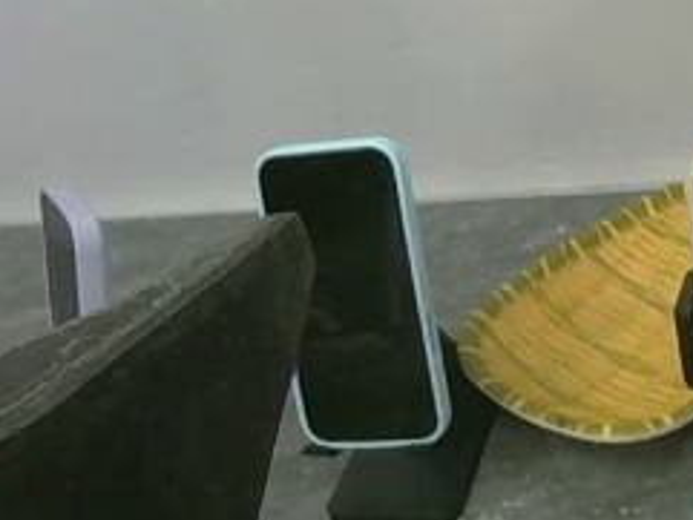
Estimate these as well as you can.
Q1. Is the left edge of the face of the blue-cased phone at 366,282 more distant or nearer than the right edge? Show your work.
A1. Normal (right, down, forward): x=-0.43, y=0.37, z=-0.82
Result: more distant

